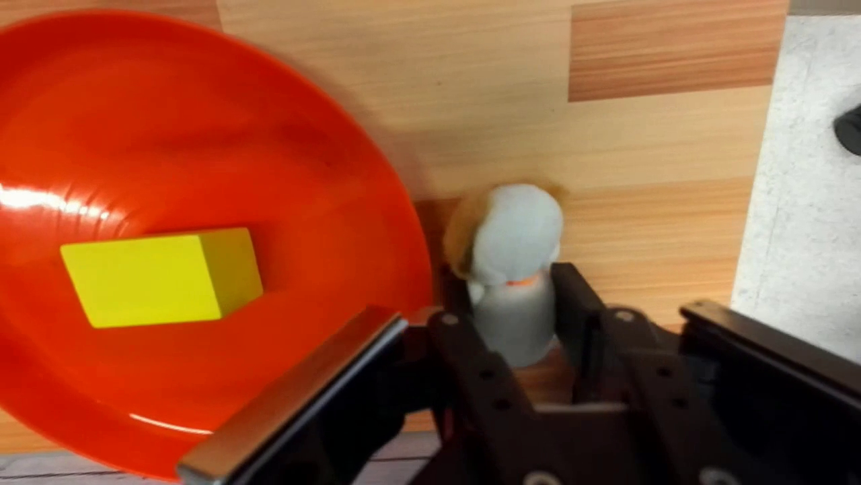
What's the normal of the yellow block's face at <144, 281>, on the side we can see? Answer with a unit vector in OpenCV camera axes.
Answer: [0.03, 0.35, -0.93]
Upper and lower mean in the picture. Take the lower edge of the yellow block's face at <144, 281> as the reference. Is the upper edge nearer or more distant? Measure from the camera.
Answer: nearer
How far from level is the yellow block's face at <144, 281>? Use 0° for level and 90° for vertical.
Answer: 2 degrees
